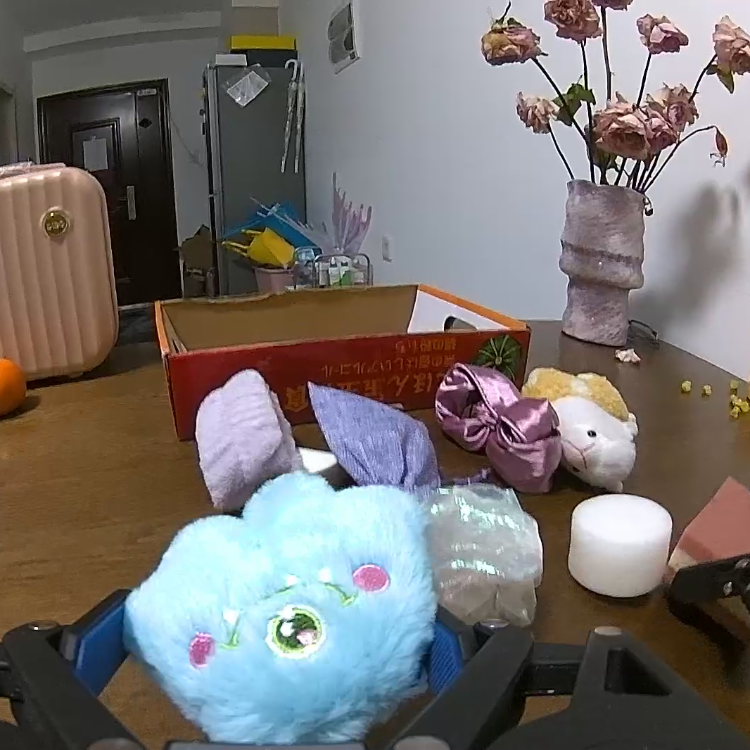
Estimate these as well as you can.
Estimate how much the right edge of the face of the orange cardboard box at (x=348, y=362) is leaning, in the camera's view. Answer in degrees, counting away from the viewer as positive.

22

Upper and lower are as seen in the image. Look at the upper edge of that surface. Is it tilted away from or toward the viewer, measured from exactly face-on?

Toward

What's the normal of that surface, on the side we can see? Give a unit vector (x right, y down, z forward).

[0.40, 0.35, -0.85]

